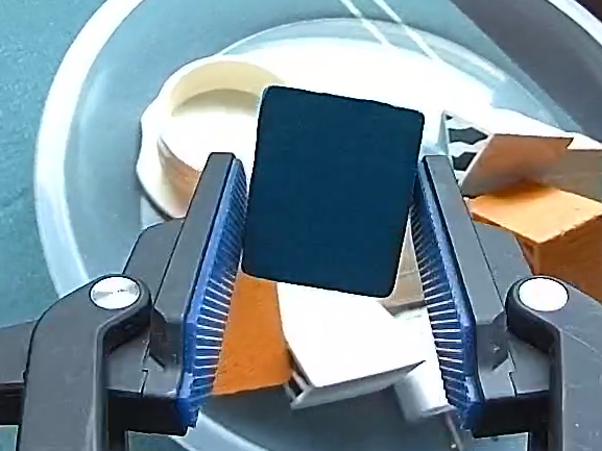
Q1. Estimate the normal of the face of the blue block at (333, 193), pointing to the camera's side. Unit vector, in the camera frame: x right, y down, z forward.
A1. [-0.10, 0.39, -0.92]

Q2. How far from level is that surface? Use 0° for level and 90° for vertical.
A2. 50°

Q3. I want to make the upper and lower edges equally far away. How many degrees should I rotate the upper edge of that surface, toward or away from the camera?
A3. turn it away from the camera by 20°

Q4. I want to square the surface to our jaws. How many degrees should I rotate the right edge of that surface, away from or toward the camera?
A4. turn it away from the camera by 5°

